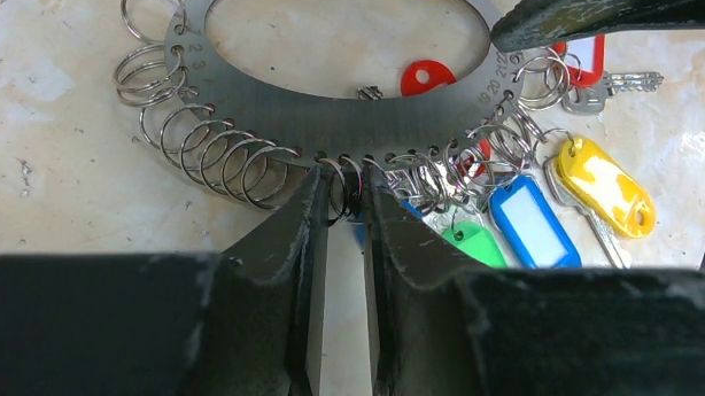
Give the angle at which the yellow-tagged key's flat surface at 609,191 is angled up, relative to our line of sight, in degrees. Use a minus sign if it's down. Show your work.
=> Normal (right, down, forward): [0.23, -0.03, -0.97]
Result: 5
